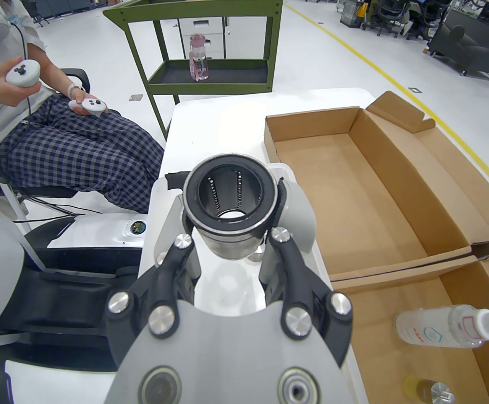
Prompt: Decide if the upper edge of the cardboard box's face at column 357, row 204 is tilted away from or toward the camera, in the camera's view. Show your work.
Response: Normal (right, down, forward): [-0.05, -0.52, -0.85]
Result: Away from the camera.

